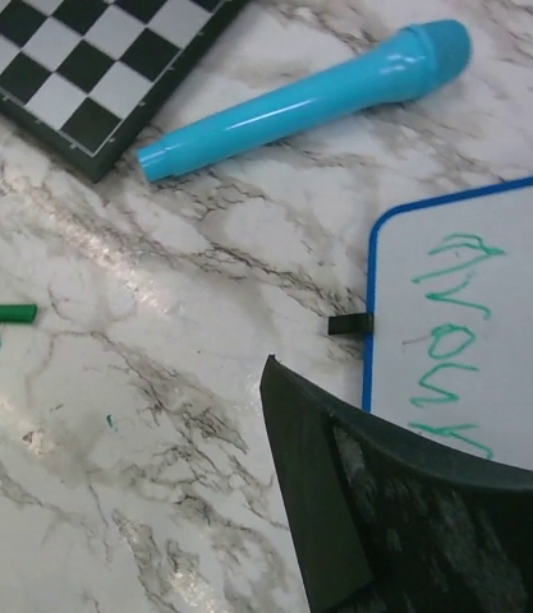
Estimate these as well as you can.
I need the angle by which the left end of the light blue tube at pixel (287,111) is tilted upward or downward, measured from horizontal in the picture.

downward by 21°

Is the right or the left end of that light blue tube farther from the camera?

the right end

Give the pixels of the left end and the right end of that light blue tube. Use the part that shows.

(141,168) and (469,41)

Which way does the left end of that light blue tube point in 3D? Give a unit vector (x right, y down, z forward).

(-0.94, 0.33, -0.10)

